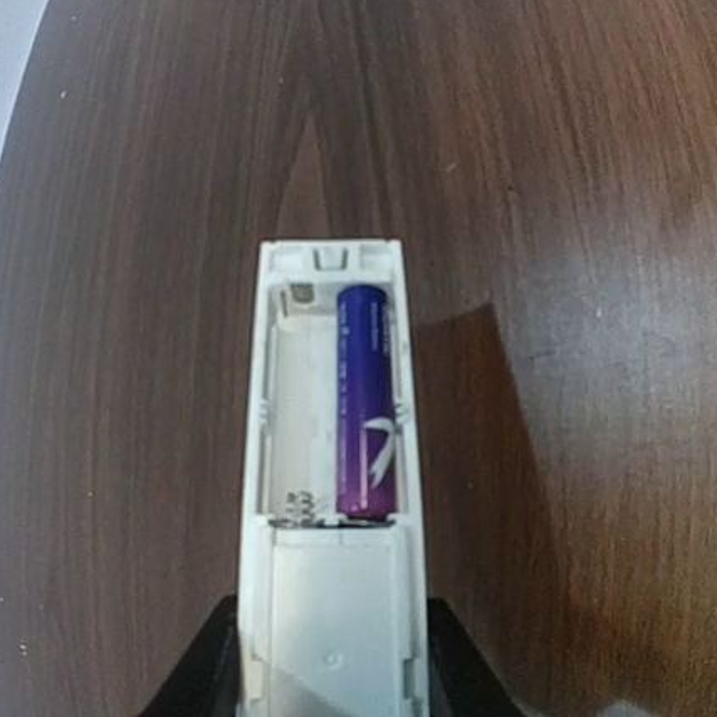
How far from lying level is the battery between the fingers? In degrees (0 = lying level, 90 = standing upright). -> 14°
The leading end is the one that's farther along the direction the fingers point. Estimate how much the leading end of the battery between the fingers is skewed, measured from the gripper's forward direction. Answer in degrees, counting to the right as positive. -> 0
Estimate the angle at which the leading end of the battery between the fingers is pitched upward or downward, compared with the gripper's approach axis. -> 36° upward
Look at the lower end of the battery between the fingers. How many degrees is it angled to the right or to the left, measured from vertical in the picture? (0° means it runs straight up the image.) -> 1° to the right
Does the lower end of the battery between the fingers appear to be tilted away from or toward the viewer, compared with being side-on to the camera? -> Toward the viewer
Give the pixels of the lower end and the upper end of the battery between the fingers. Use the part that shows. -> (367, 520) and (362, 286)
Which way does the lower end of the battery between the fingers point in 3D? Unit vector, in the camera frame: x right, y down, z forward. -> [0.02, 0.89, -0.46]
